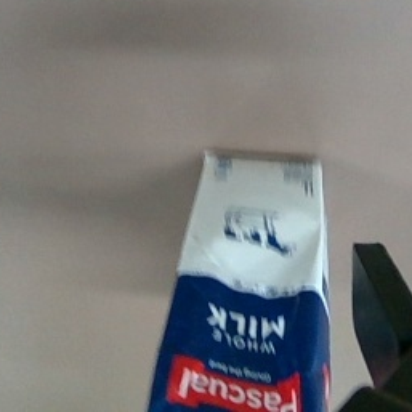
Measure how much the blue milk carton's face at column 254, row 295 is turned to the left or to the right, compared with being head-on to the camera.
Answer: 3° right
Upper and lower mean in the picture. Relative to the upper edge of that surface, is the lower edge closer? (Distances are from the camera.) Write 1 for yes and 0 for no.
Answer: 1
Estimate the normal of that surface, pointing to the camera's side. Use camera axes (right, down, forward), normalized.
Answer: x=0.00, y=-0.79, z=-0.62
